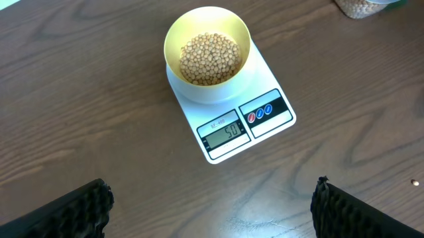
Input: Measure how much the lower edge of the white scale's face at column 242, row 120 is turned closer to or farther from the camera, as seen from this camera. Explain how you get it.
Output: Normal (right, down, forward): (-0.03, -0.09, -0.99)
Result: closer by 5 deg
